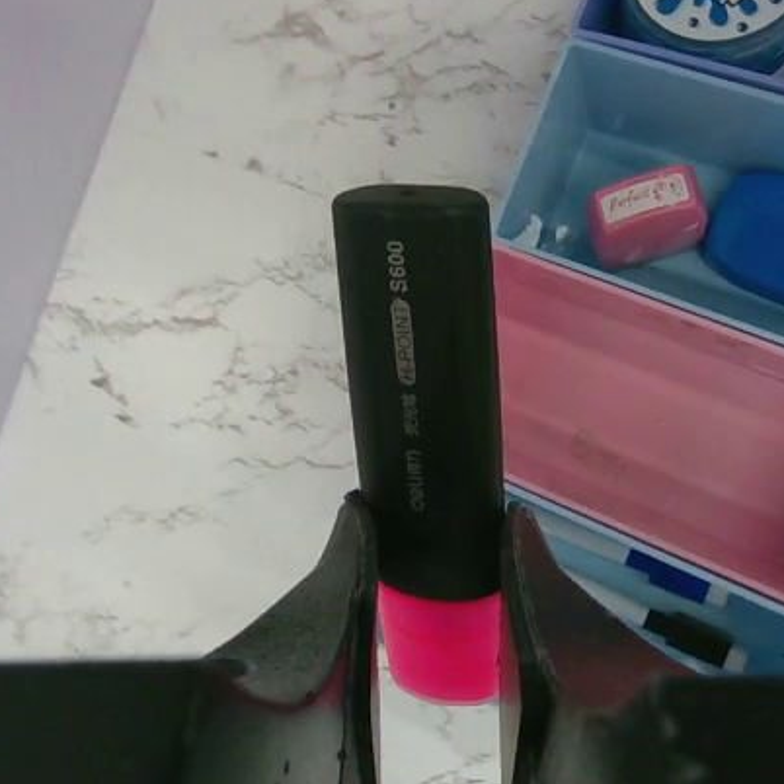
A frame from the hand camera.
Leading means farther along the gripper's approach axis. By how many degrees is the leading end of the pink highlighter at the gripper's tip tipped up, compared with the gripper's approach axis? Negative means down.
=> 66
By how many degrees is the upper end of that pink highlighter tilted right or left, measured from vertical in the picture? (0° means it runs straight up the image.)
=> Left by 4 degrees
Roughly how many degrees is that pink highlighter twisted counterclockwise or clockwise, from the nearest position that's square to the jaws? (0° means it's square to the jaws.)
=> Counterclockwise by 3 degrees
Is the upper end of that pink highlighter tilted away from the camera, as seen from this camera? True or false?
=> False
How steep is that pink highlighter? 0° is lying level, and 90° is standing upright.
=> 26 degrees
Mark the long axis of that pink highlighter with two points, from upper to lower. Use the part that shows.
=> x=406, y=183 and x=447, y=706
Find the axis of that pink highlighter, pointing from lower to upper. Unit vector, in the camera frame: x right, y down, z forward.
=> [-0.09, -0.92, -0.39]
